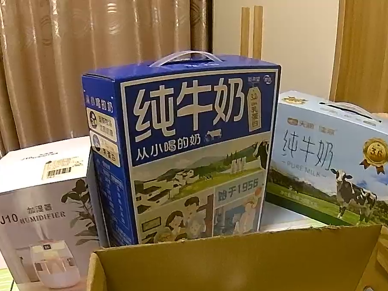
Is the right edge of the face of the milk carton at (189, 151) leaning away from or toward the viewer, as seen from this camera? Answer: Away from the viewer
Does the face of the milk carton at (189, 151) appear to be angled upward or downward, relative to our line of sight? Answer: Downward
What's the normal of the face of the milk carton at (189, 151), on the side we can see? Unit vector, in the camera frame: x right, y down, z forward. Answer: (0.59, 0.28, -0.75)
